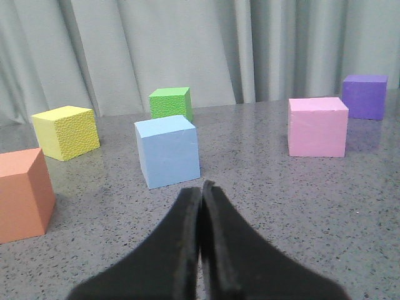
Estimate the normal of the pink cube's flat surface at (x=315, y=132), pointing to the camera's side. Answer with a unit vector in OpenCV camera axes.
x=-0.23, y=0.39, z=-0.89
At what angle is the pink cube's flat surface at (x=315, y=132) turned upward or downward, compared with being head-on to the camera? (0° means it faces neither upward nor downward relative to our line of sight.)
20 degrees down
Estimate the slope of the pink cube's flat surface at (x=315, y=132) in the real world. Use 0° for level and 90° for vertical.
90 degrees
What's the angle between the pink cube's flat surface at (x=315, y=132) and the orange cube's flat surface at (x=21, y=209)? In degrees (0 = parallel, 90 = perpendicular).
30 degrees
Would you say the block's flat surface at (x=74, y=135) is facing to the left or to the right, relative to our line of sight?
right
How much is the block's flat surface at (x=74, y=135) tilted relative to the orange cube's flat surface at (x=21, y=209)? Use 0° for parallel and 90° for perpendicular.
36 degrees
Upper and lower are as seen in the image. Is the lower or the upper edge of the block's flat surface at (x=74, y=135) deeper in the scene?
lower
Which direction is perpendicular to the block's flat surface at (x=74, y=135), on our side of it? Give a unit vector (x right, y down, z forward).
x=0.79, y=0.17, z=-0.58
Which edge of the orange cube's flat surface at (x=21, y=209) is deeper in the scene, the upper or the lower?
lower
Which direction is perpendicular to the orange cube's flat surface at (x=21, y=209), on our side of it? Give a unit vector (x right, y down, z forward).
x=0.29, y=0.35, z=-0.89
